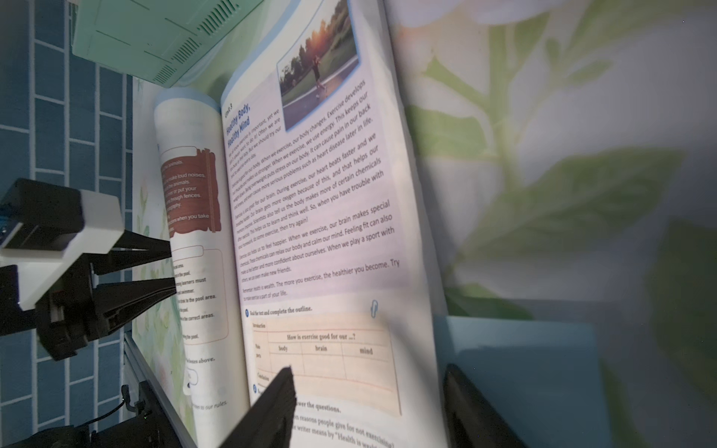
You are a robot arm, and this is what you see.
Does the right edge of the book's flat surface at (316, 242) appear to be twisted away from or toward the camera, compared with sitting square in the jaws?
Toward.
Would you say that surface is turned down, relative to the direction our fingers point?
No.
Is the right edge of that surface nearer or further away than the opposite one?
Nearer.
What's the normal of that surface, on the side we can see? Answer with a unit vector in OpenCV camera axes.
x=-0.62, y=0.00, z=-0.79
